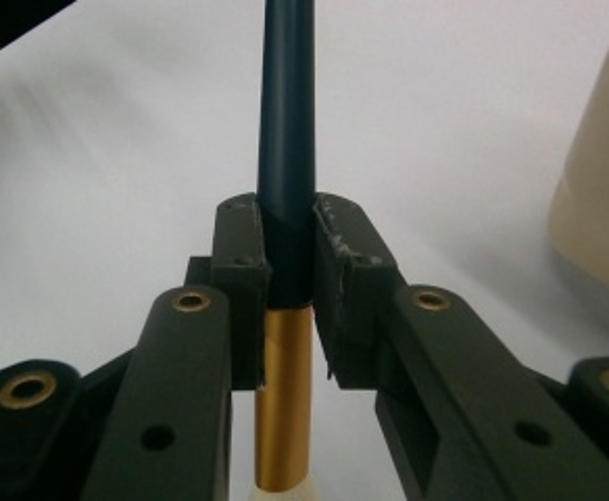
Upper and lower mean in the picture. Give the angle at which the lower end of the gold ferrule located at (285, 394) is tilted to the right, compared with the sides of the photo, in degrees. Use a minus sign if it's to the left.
-4

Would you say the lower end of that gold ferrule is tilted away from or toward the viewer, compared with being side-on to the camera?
Away from the viewer.

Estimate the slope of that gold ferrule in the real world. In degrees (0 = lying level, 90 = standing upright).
35°.

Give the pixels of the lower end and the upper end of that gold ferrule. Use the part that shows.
(279, 492) and (291, 306)

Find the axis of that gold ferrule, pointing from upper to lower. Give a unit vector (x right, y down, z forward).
[-0.07, 0.99, 0.08]

